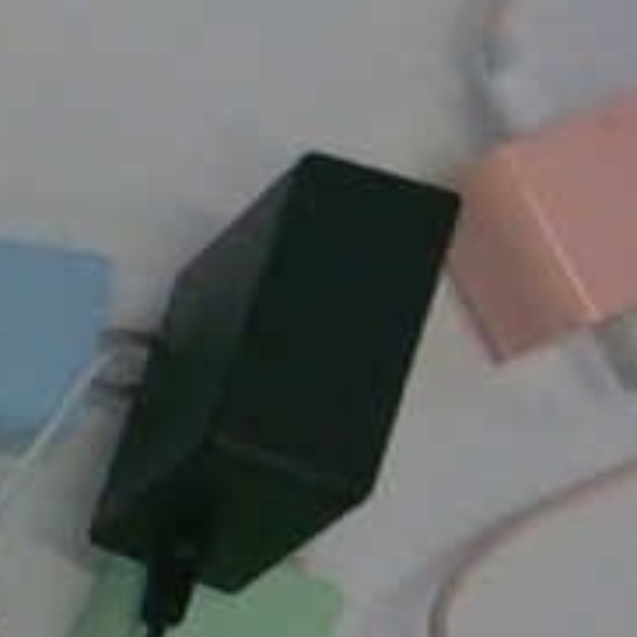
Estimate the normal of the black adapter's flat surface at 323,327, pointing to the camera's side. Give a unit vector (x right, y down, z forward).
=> x=0.45, y=-0.48, z=-0.75
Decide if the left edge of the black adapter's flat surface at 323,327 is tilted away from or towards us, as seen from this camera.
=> towards
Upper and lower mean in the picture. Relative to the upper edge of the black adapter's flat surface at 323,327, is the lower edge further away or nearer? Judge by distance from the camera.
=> nearer
